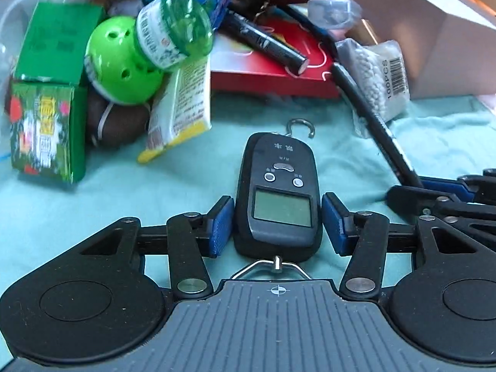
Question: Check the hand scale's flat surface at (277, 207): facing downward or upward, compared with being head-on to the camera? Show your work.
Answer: Normal (right, down, forward): (0.14, -0.57, -0.81)
Result: upward

